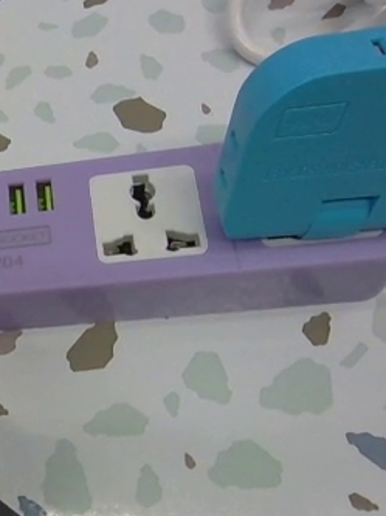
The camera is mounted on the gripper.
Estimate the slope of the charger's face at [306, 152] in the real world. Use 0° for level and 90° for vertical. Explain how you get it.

Normal (right, down, forward): [0.18, 0.75, -0.64]
Up: [0.19, -0.48, -0.85]
Result: 78°

